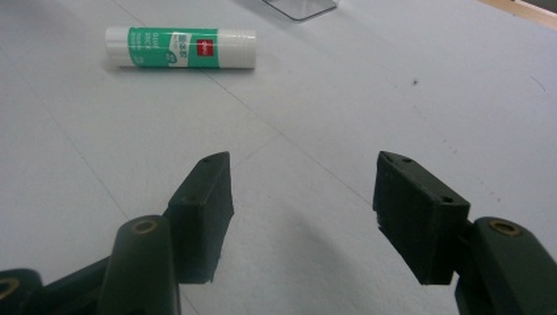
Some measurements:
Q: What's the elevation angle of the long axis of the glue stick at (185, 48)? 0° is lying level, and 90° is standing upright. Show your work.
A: Ends: left (106, 46); right (255, 50)
Axis, right to left (right, down, forward): [-0.99, 0.01, -0.10]
Up: [0.08, -0.58, -0.81]
Result: 0 deg
